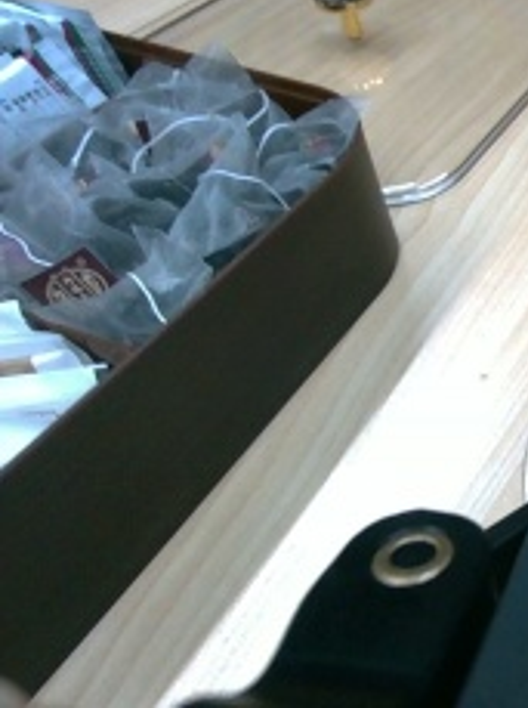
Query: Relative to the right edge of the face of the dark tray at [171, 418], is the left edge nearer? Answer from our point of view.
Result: yes
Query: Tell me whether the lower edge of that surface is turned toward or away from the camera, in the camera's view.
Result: away from the camera
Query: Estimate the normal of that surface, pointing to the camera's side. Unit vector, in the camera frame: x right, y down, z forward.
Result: [0.71, 0.32, -0.63]
